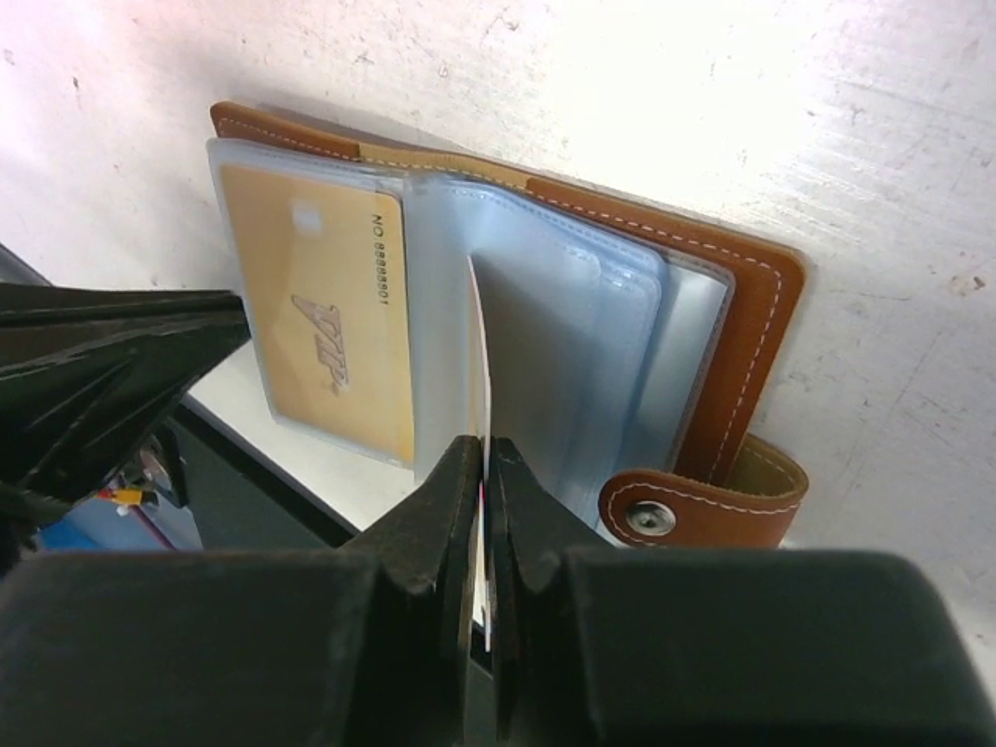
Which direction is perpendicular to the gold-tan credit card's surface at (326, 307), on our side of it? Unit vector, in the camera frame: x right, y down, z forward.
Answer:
x=-0.39, y=0.55, z=-0.74
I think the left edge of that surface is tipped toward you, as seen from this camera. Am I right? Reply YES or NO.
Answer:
NO
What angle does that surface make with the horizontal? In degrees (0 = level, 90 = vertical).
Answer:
13°
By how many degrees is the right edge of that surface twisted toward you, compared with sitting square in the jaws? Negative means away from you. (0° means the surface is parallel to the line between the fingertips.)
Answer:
23
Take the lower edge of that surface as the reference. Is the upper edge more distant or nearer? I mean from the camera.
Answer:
nearer
